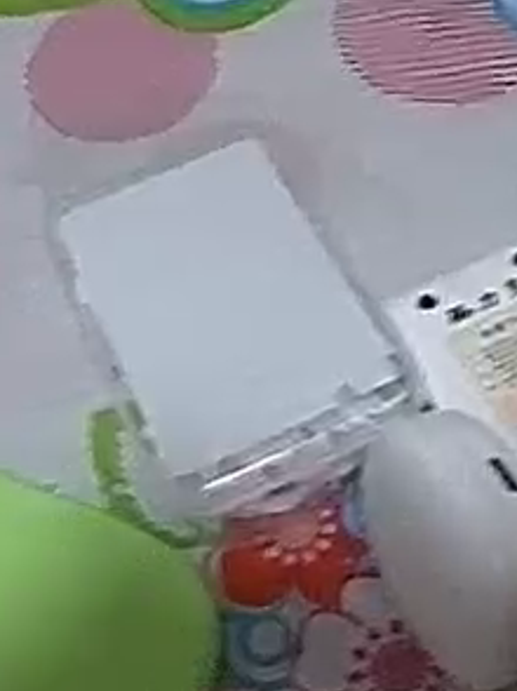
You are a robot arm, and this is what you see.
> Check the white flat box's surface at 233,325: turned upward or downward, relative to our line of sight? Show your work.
Normal (right, down, forward): (-0.18, -0.55, -0.82)
Result: Upward
